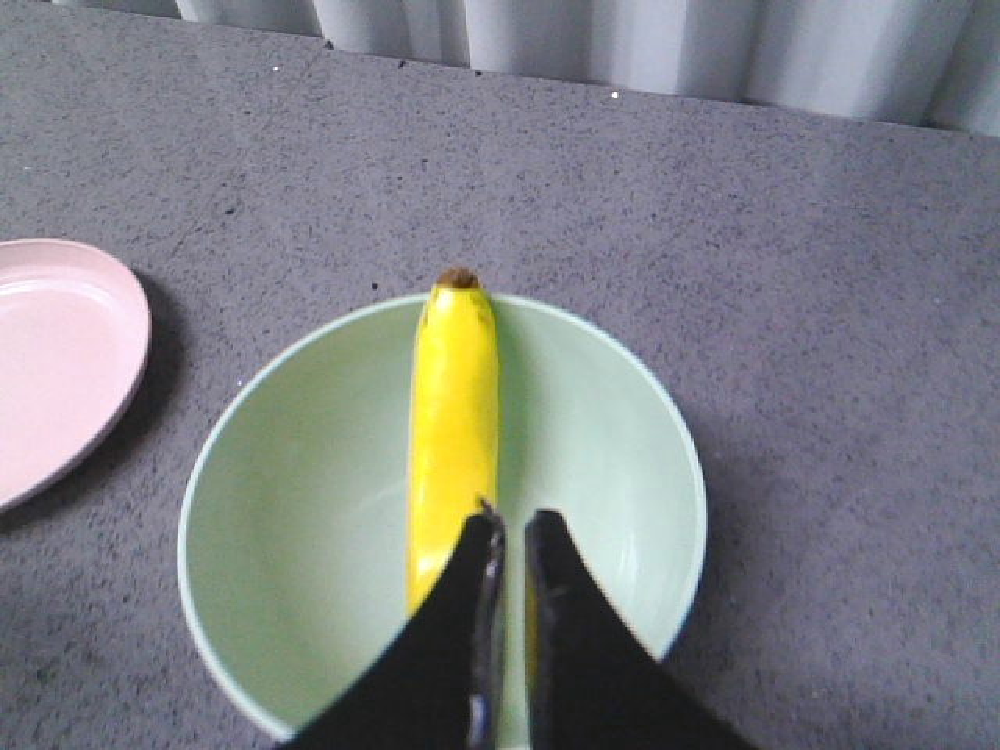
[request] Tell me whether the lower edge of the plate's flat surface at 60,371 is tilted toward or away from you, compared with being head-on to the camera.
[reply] Toward me
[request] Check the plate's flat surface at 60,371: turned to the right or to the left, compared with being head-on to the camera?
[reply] To the left
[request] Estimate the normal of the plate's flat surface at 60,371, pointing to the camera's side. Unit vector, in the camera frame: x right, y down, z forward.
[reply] x=-0.14, y=-0.55, z=-0.83
